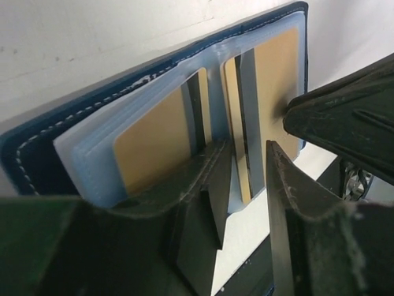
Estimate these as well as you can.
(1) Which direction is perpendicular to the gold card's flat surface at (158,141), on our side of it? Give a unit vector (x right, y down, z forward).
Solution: [0.73, 0.28, -0.63]
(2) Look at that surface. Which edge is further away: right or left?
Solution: The right edge.
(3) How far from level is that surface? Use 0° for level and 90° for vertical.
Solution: 6 degrees.
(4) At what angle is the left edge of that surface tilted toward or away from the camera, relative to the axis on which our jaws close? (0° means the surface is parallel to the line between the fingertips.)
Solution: 56 degrees toward the camera.
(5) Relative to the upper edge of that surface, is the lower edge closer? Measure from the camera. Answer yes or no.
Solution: No.
